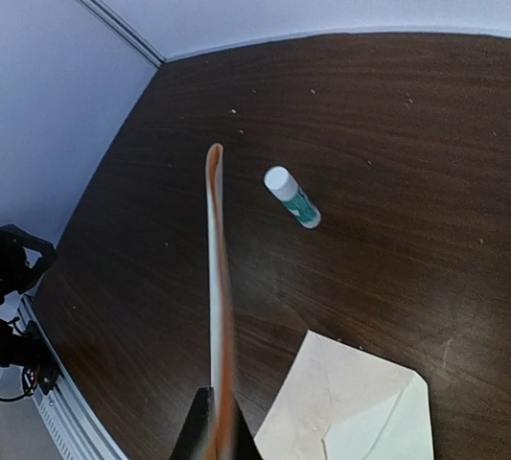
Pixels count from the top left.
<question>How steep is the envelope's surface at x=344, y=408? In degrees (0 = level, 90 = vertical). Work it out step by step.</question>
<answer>Normal (right, down, forward): [-0.50, -0.41, -0.76]
Up: [-0.48, -0.39, -0.78]
Result: 2°</answer>
